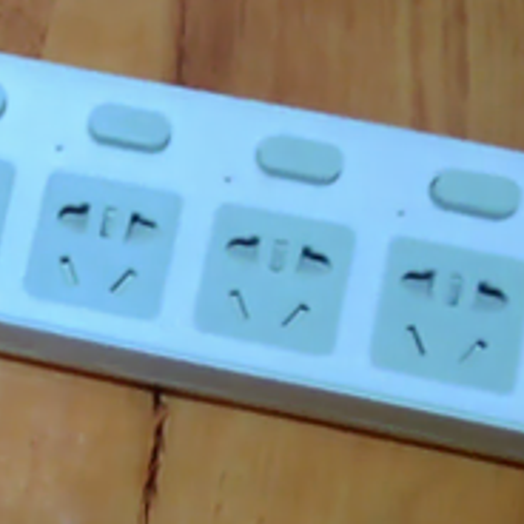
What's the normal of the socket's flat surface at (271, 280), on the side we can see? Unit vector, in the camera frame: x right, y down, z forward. [0.18, -0.30, -0.94]
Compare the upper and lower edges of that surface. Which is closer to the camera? The lower edge
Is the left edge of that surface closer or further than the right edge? Closer
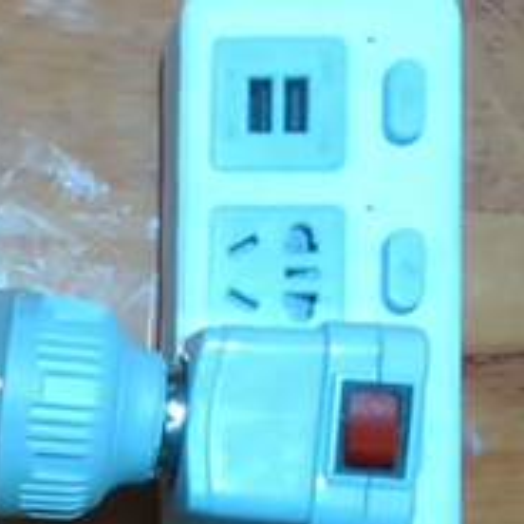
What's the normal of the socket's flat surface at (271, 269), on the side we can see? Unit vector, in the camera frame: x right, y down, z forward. [0.18, -0.20, -0.96]
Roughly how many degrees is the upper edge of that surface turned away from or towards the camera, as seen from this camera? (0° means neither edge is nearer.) 12° away from the camera
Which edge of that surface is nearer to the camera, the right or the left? The left edge
